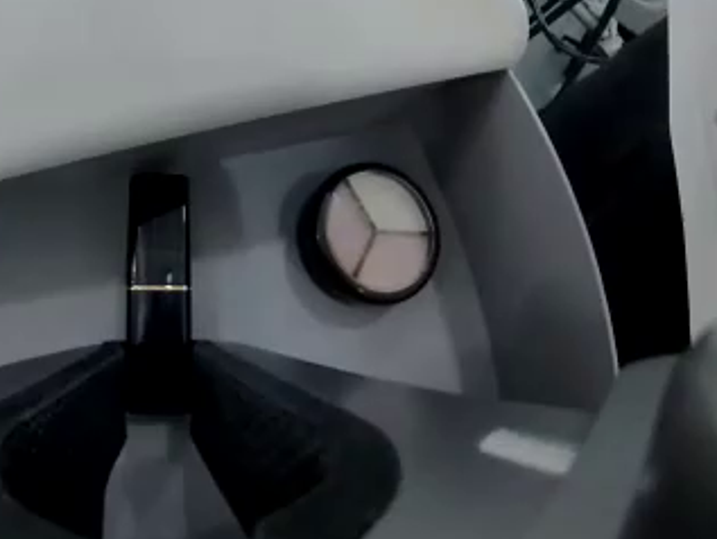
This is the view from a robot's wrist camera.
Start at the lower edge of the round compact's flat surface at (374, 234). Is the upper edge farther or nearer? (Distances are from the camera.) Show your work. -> Normal (right, down, forward): x=0.48, y=-0.11, z=-0.87
Result: Farther.
